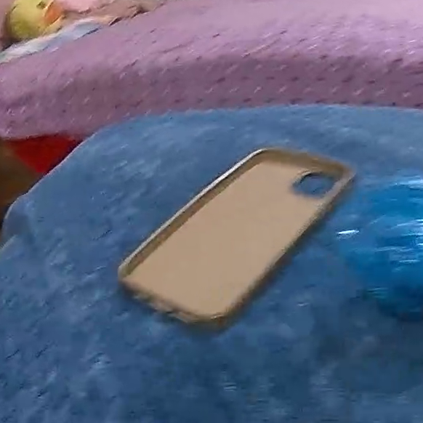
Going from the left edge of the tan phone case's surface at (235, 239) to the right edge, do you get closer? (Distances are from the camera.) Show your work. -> Normal (right, down, forward): x=-0.16, y=-0.82, z=-0.55
Result: yes
